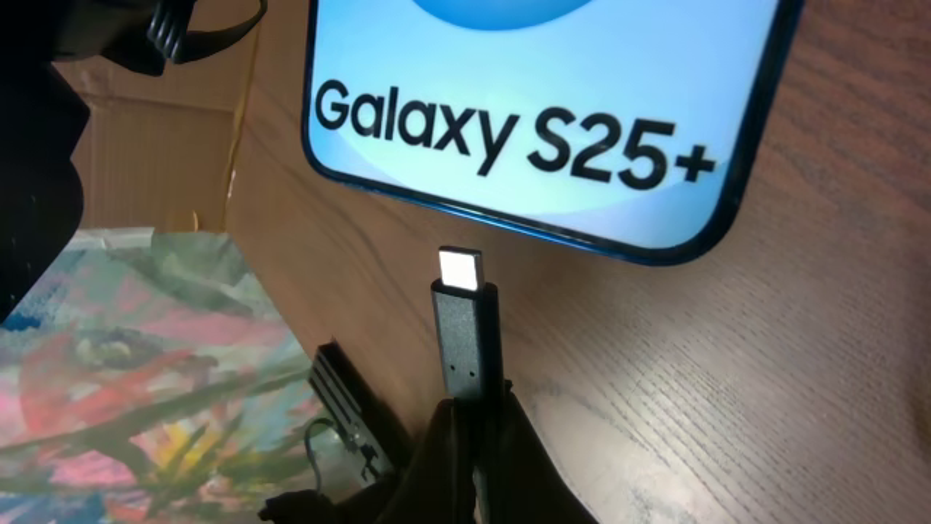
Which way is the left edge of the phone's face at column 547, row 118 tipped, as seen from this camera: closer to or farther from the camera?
farther
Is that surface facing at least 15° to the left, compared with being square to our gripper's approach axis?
yes
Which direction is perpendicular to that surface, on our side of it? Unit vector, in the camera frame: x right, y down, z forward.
x=-0.47, y=0.12, z=-0.87
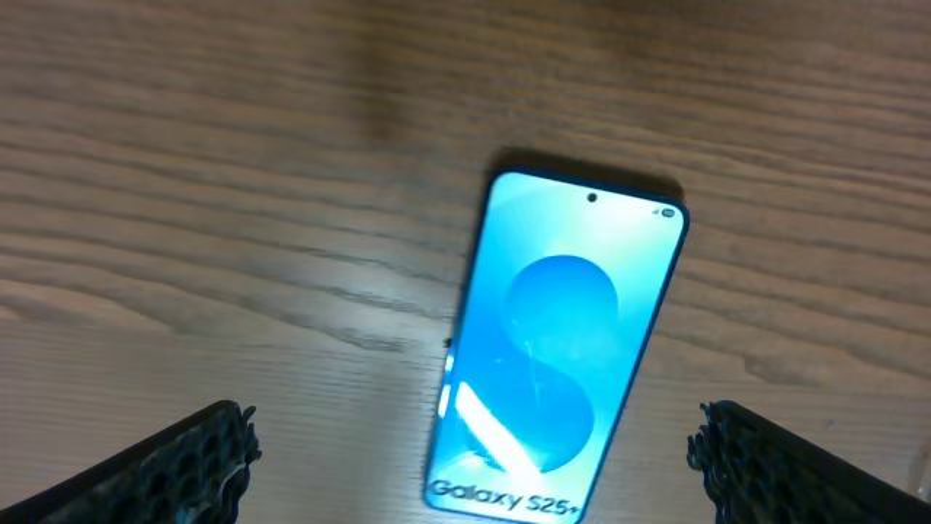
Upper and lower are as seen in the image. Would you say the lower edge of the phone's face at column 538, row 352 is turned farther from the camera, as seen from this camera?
yes
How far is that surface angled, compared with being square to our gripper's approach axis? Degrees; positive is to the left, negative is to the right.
1
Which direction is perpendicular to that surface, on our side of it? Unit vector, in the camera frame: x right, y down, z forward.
x=-0.02, y=0.31, z=-0.95
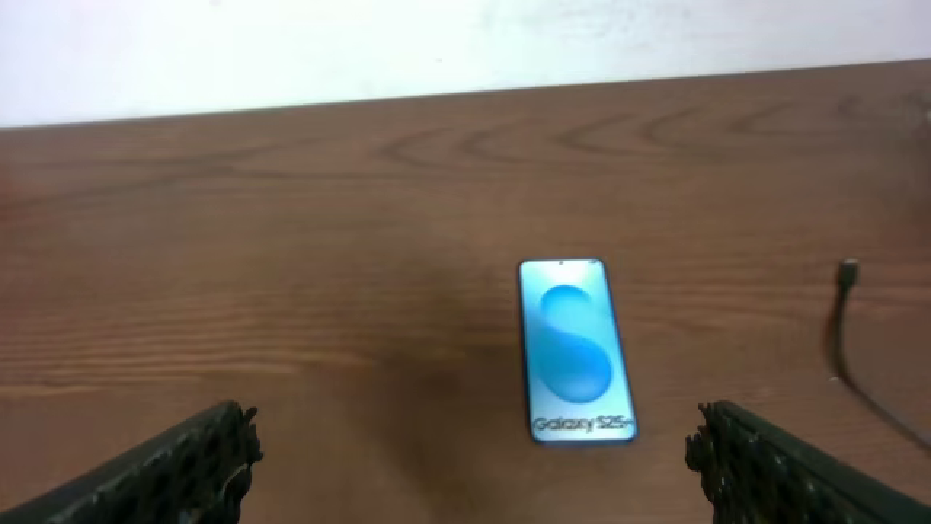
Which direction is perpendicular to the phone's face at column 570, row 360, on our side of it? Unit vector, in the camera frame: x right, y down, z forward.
x=-0.05, y=-0.59, z=-0.81
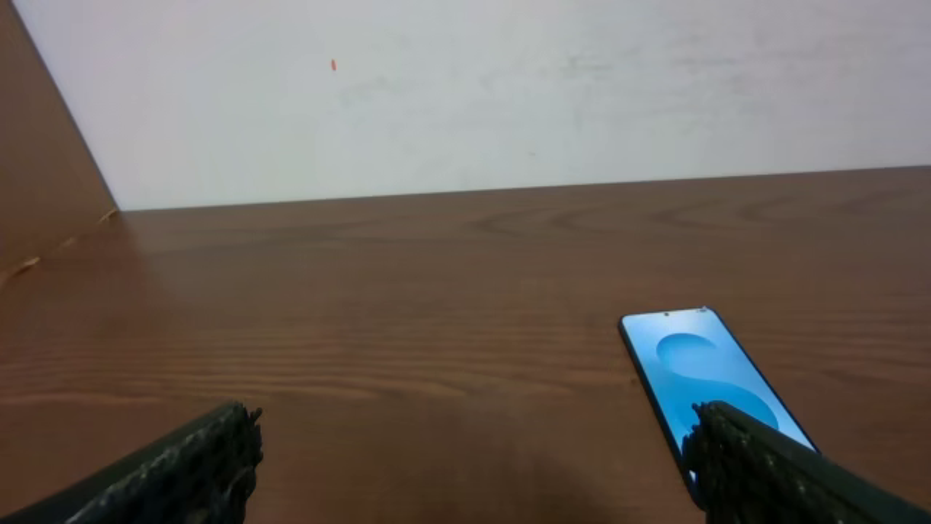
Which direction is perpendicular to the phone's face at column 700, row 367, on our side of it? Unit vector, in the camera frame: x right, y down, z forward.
x=-0.10, y=-0.84, z=-0.53
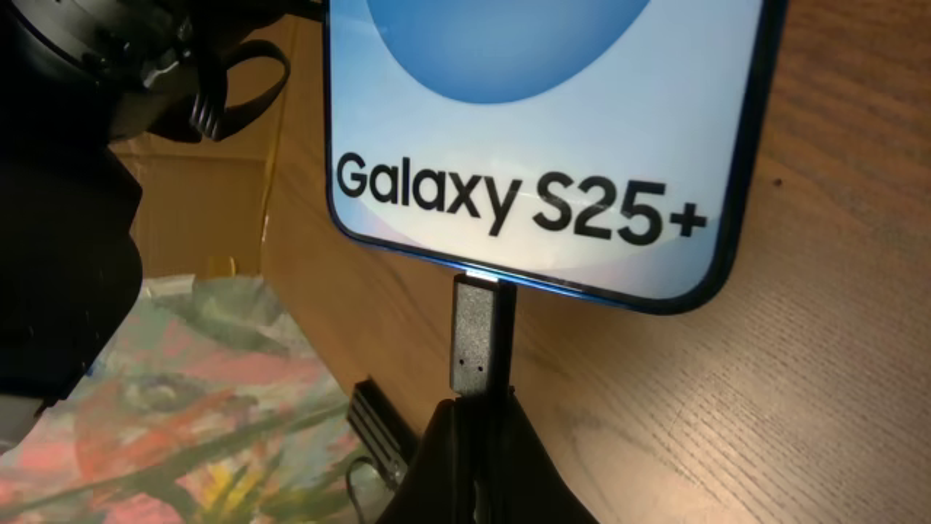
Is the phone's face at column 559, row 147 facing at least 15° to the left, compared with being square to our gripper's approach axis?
yes
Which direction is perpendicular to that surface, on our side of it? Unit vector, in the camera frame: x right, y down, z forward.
x=-0.53, y=0.20, z=-0.82
